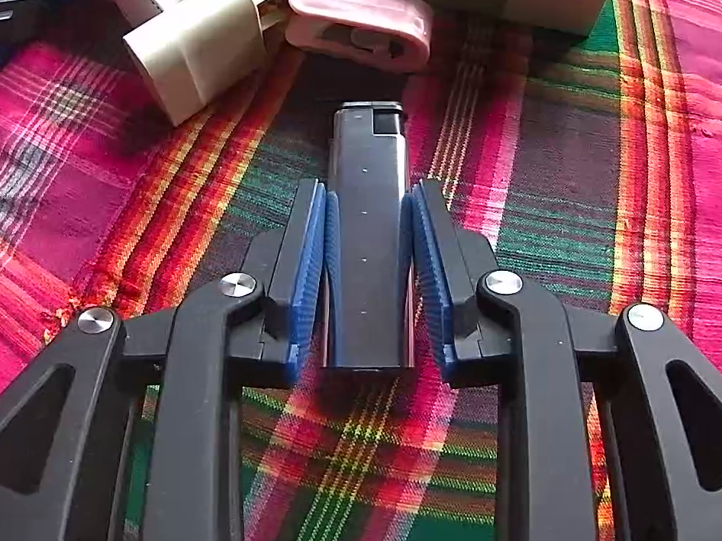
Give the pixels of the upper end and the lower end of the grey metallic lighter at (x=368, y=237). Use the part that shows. (x=368, y=101) and (x=367, y=372)
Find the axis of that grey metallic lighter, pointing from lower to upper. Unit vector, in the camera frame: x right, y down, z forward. x=0.01, y=-0.96, z=0.29
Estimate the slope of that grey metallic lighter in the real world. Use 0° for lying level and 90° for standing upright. 2 degrees.
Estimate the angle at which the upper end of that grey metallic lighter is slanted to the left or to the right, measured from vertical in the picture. 0 degrees.
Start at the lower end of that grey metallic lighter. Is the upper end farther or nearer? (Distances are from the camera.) Farther.
